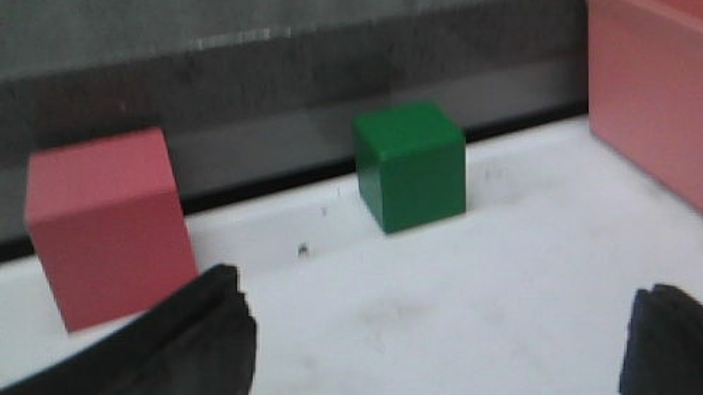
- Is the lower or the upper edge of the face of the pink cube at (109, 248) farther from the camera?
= Lower
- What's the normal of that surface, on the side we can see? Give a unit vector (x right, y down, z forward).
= [0.29, 0.48, -0.83]
